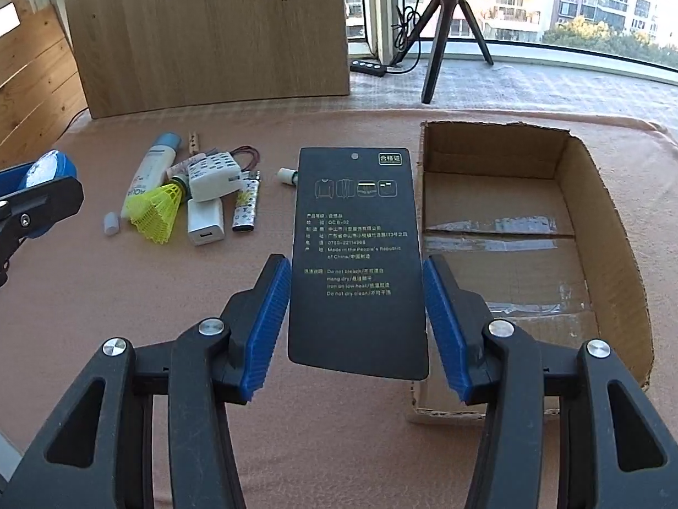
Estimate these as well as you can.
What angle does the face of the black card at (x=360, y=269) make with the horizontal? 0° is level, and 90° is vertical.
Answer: 15 deg
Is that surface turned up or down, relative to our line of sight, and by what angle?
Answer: 16 deg up
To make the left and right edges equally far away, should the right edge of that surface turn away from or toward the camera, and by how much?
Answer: 0 deg
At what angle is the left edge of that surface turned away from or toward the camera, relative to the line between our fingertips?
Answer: 1 deg away
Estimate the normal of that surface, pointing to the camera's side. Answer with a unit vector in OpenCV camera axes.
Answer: x=-0.05, y=-0.32, z=-0.94
